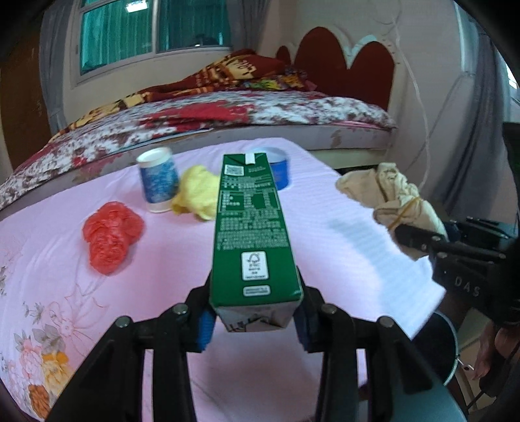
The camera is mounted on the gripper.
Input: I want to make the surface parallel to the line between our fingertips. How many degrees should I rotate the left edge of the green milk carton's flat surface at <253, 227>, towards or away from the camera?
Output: Turn it 1° towards the camera.
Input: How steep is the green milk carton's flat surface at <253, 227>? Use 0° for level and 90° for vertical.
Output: 1°.
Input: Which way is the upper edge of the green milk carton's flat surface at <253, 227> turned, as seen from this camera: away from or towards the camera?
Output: Away.
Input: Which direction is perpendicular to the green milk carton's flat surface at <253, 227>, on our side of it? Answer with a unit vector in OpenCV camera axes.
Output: [0.01, -0.76, -0.65]
